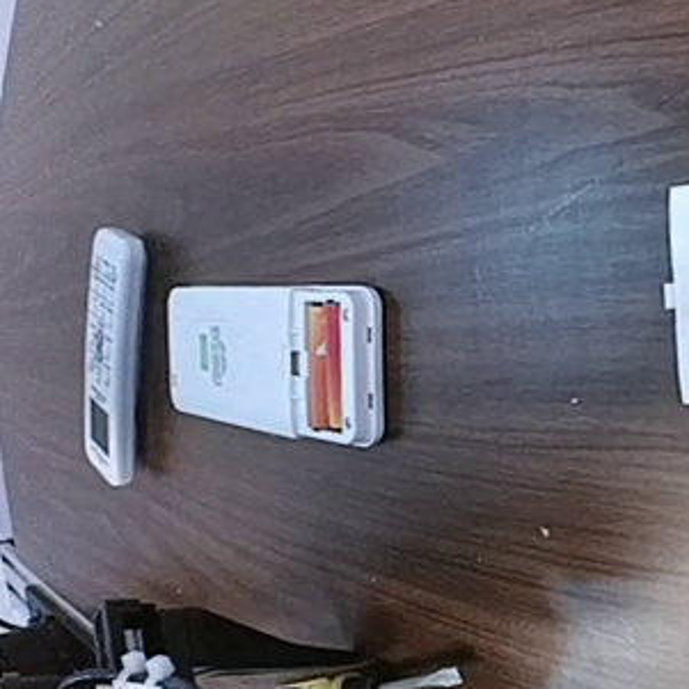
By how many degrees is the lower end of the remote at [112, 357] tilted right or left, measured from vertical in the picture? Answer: Left by 2°.
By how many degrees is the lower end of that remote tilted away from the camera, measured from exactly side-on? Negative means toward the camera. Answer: 17
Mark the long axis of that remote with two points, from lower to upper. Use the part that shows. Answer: [113, 486] and [122, 229]
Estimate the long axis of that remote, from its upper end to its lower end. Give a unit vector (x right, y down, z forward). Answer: (-0.12, 0.96, 0.24)
